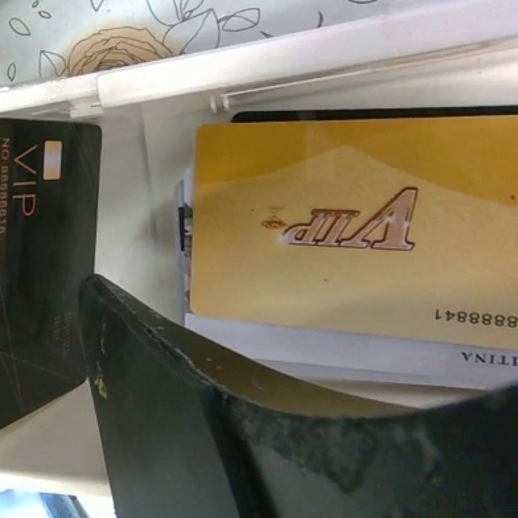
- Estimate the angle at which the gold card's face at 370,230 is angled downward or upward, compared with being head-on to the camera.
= 7° downward
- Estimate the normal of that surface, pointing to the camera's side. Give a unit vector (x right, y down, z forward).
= (0.02, 0.17, -0.99)
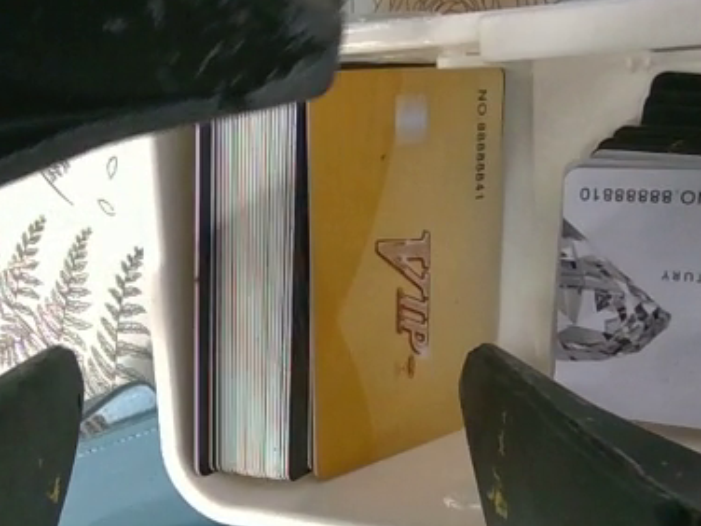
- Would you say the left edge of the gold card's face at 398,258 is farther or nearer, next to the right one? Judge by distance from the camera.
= nearer
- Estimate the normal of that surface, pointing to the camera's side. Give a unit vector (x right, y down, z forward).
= (0.64, 0.17, -0.75)
